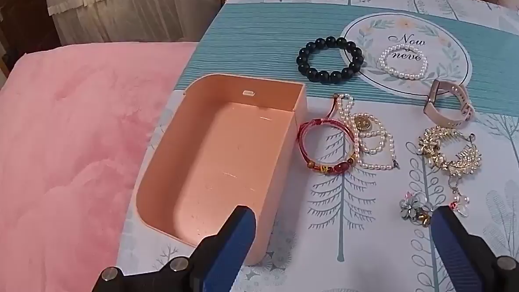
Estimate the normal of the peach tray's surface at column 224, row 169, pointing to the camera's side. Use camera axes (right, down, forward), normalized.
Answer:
[-0.21, -0.51, -0.83]
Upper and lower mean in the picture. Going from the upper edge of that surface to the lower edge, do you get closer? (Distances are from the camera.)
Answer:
Yes.
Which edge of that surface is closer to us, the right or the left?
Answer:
The right edge.
